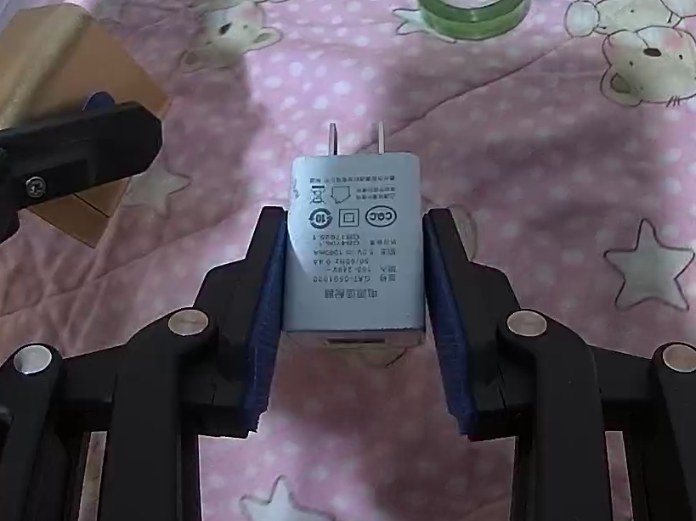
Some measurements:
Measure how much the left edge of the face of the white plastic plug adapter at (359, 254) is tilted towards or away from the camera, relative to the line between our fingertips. Away by 7 degrees.
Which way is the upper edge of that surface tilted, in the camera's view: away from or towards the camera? Away.
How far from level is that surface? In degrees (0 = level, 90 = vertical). 8 degrees.
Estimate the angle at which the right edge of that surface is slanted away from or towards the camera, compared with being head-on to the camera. Towards by 6 degrees.
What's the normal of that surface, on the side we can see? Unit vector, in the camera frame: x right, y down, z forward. x=-0.12, y=-0.28, z=-0.95
